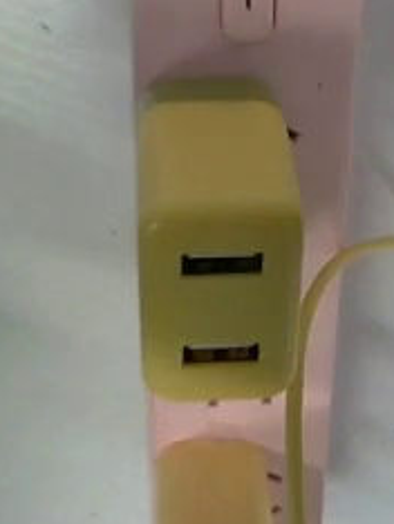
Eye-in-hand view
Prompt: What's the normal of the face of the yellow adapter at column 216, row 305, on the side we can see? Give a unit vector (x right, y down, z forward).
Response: x=-0.01, y=0.57, z=-0.82

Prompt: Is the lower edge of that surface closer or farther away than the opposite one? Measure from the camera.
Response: Farther away

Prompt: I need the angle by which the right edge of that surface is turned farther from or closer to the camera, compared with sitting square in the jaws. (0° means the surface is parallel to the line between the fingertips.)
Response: Farther from the camera by 2°

